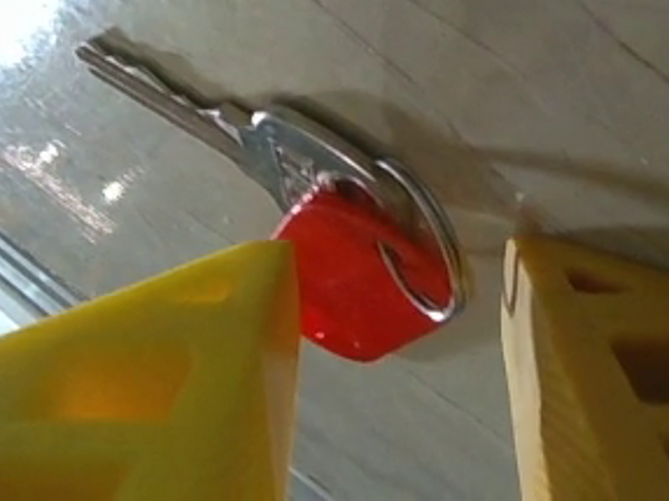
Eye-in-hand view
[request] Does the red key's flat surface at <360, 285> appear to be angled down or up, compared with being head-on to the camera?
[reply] Down.
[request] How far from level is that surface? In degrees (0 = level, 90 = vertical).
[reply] 11 degrees.
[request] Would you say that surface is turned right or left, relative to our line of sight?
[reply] Left.
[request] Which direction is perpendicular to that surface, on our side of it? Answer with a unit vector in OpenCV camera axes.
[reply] x=-0.44, y=0.75, z=-0.49
